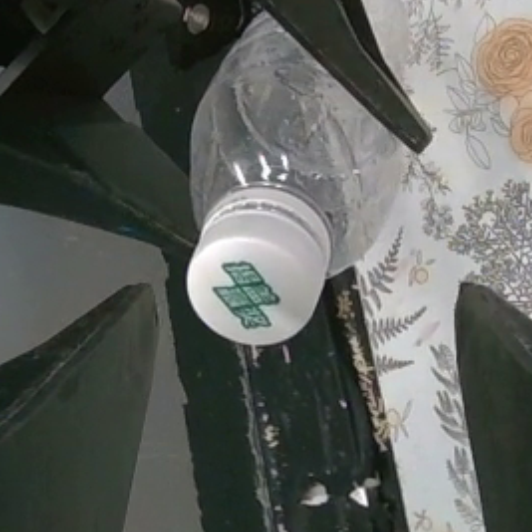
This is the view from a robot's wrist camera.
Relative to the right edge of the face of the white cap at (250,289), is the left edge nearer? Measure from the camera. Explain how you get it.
Normal (right, down, forward): (-0.19, 0.51, -0.84)
Result: no
